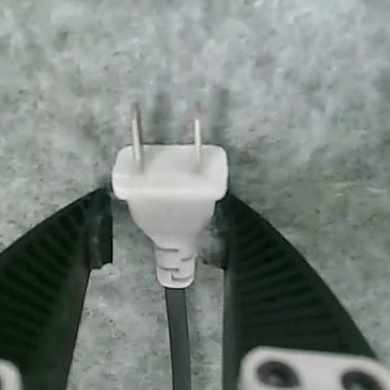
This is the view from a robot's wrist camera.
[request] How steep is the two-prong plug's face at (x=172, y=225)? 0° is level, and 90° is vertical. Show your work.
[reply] Normal (right, down, forward): [0.05, 0.67, -0.74]
Up: [0.00, 0.60, -0.80]
Result: 6 degrees
